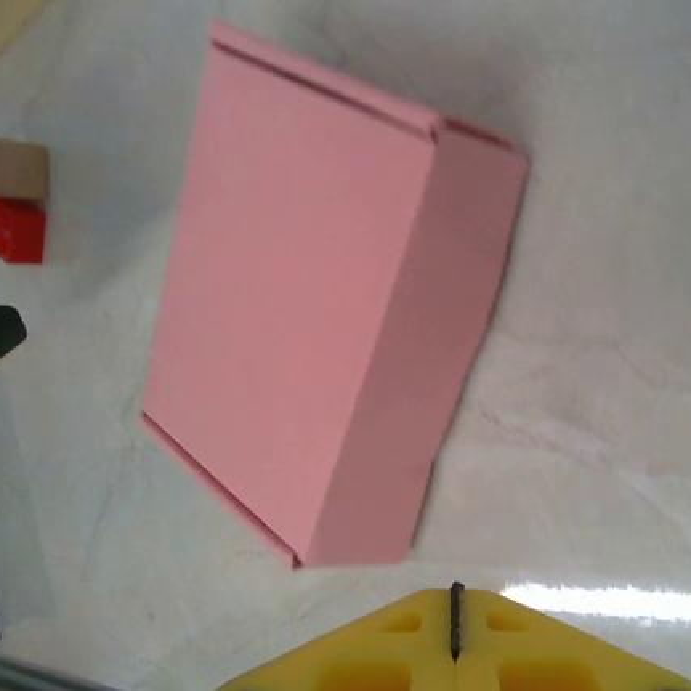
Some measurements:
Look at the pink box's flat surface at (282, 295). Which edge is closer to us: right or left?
Right
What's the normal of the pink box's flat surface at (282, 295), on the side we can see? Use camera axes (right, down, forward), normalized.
(-0.68, 0.09, -0.73)
